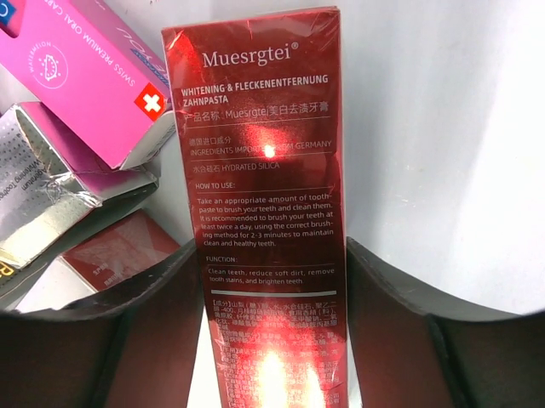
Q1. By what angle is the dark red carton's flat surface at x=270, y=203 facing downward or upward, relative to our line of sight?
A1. 15 deg down

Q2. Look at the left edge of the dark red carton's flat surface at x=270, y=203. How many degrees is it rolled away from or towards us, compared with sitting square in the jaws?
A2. 7 deg away

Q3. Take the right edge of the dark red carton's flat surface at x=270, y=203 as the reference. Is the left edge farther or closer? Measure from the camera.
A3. farther

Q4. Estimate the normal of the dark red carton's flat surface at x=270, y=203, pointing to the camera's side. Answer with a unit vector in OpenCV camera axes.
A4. x=-0.13, y=0.26, z=-0.96

